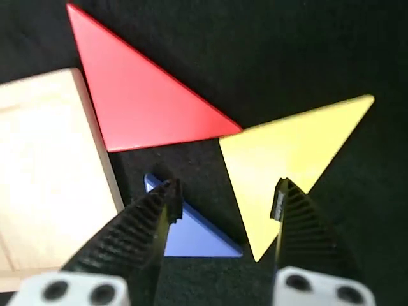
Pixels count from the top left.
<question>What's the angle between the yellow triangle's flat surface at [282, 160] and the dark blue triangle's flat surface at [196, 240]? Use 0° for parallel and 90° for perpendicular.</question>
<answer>5 deg</answer>
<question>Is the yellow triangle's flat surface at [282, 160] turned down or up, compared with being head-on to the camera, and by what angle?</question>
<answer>down by 17 deg</answer>
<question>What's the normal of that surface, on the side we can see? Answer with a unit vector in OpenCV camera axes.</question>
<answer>[-0.12, 0.27, -0.96]</answer>
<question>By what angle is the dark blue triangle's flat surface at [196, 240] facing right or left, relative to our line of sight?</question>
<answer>left by 13 deg</answer>
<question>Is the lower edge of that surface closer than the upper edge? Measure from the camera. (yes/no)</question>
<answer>no</answer>
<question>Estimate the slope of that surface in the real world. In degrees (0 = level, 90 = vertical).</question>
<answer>3 deg</answer>
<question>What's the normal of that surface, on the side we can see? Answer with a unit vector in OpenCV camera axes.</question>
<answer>[-0.15, 0.34, -0.93]</answer>
